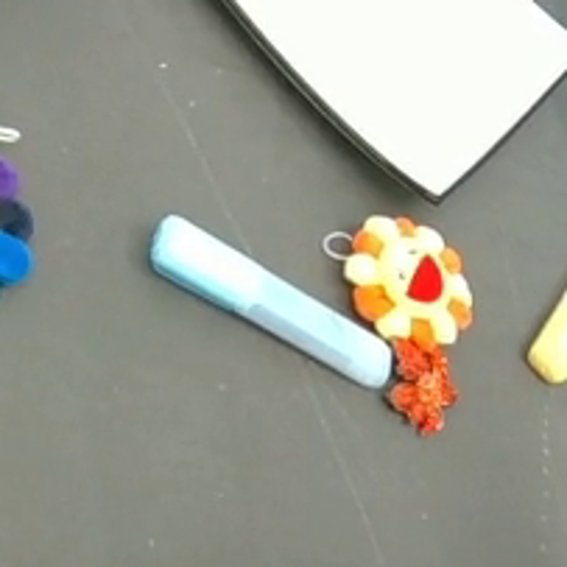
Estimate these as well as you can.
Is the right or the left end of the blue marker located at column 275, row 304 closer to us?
the left end
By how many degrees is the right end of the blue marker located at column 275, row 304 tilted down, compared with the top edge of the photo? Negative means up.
31
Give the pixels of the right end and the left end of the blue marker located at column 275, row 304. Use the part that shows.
column 391, row 374 and column 155, row 233
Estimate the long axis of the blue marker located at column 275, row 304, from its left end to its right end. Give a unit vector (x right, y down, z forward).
x=0.80, y=0.48, z=0.36
